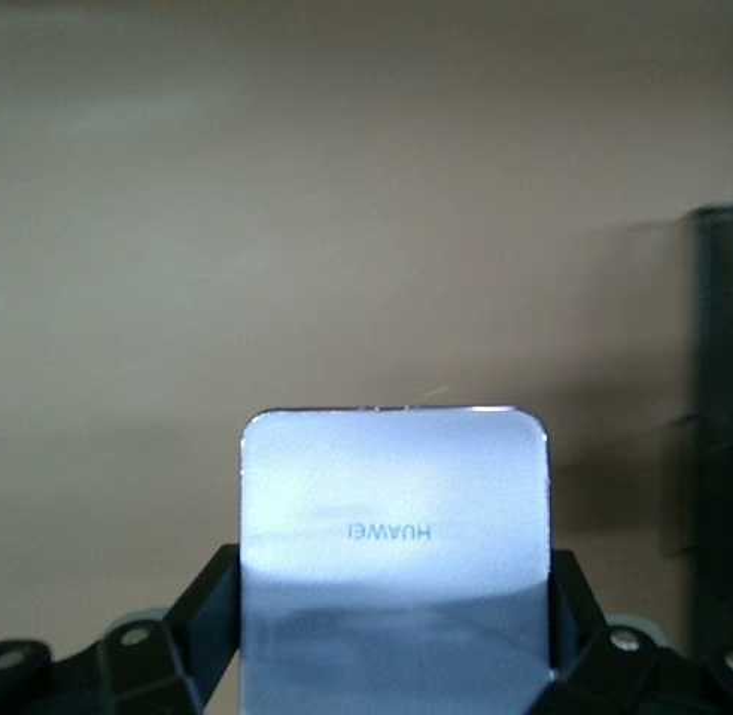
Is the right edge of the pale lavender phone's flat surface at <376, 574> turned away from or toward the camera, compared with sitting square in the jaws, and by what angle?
toward the camera by 2°
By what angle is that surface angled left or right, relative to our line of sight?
left by 8°
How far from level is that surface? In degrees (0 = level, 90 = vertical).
11°
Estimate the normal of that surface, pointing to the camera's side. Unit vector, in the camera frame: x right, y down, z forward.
[-0.15, -0.13, -0.98]
